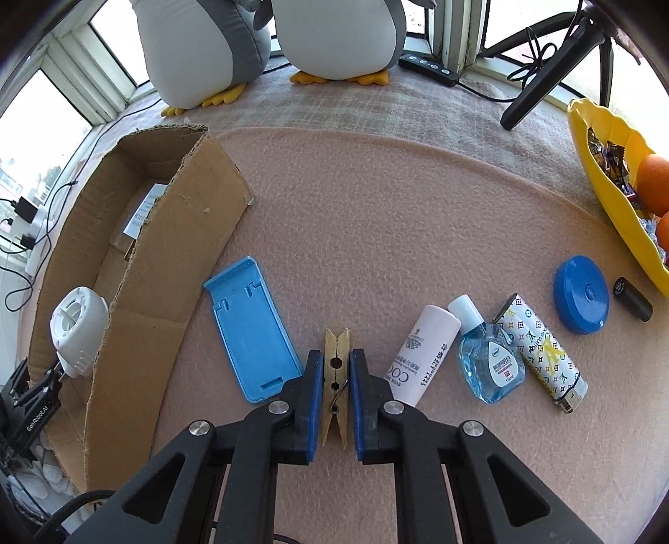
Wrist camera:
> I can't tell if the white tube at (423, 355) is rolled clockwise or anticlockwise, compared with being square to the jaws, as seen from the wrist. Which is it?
clockwise
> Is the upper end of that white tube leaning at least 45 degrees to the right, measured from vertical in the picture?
no
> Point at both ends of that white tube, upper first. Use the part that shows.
(446, 309) and (398, 400)
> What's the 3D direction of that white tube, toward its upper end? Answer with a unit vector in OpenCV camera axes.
(0.50, -0.84, 0.20)
